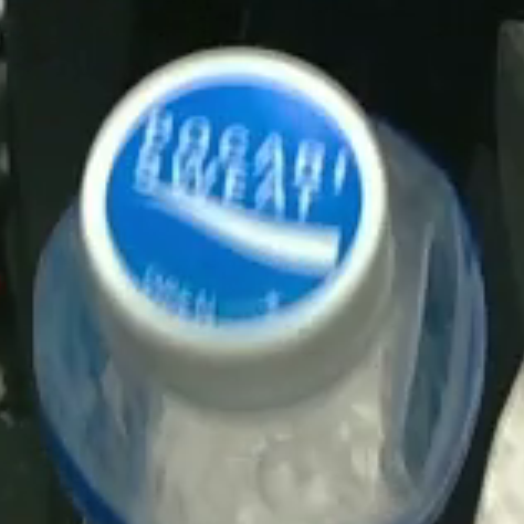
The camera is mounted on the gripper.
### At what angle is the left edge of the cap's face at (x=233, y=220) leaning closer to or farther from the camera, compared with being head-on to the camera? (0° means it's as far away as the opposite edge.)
farther by 5°

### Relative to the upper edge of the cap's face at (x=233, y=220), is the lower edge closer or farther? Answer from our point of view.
closer

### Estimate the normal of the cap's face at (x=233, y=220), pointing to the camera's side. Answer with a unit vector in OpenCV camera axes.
x=-0.06, y=-0.29, z=-0.96

